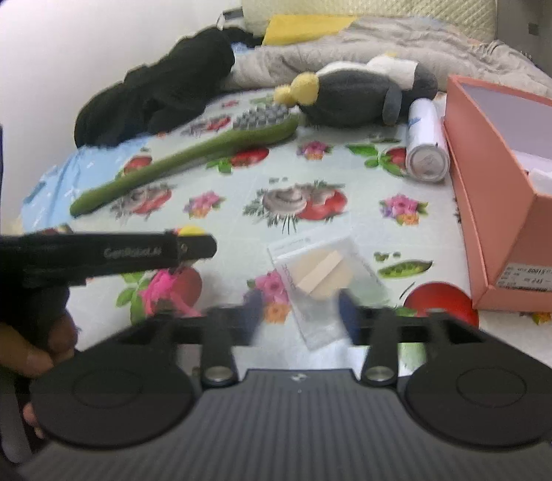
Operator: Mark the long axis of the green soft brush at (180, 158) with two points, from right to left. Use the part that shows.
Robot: (297, 116) and (71, 215)
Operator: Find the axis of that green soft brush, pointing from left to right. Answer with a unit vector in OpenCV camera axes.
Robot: [0.92, -0.38, 0.07]
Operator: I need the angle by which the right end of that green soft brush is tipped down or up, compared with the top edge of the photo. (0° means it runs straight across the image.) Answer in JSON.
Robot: {"direction": "up", "degrees": 24}
